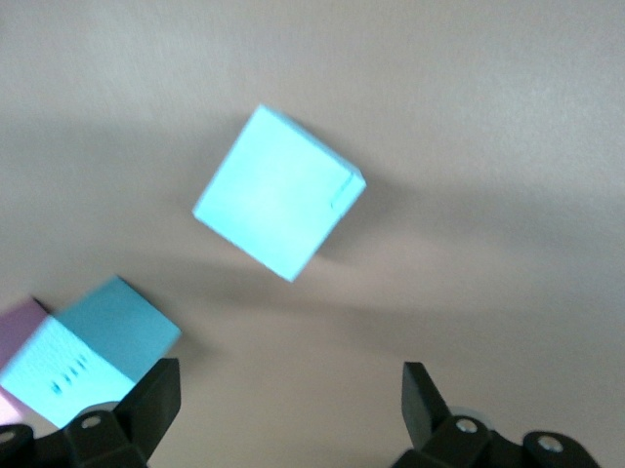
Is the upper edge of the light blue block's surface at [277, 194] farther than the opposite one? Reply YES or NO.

NO

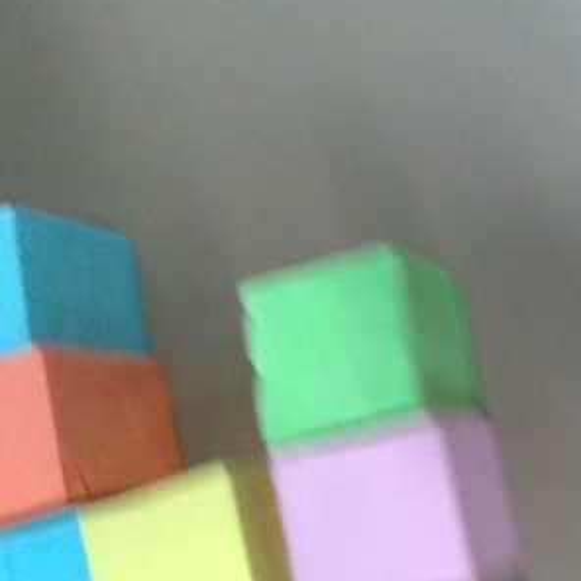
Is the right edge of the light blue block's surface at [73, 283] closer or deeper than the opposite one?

deeper

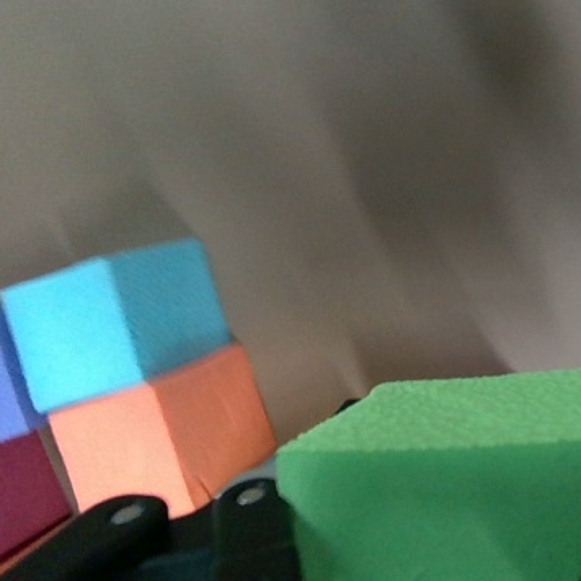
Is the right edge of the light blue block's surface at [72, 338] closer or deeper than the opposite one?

closer

